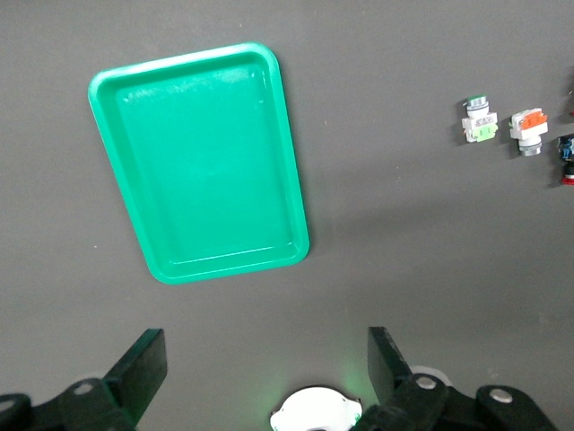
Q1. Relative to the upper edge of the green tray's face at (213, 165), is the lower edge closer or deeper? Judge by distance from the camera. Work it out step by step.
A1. Normal (right, down, forward): (0.01, 0.33, -0.94)
Result: deeper

